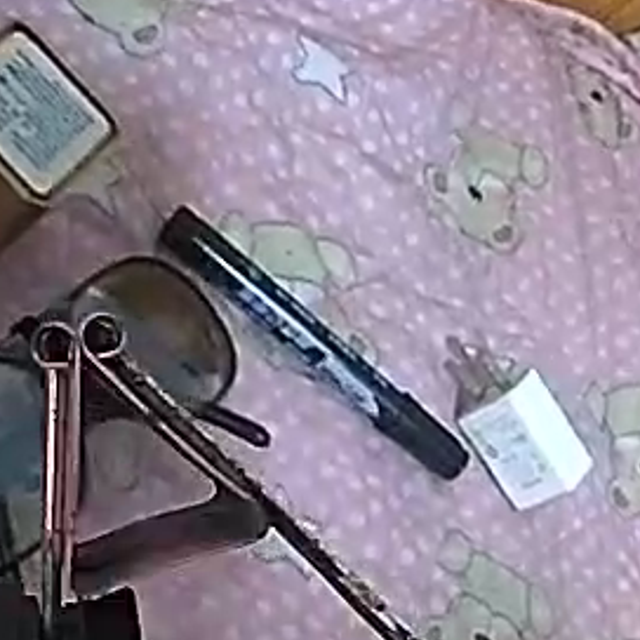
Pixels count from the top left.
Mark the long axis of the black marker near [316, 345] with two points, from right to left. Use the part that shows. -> [465, 473] and [166, 217]
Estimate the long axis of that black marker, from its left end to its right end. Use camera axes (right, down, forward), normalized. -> (0.71, 0.61, 0.35)
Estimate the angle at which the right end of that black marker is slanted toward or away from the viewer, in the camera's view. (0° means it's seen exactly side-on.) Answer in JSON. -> {"direction": "away", "degrees": 21}
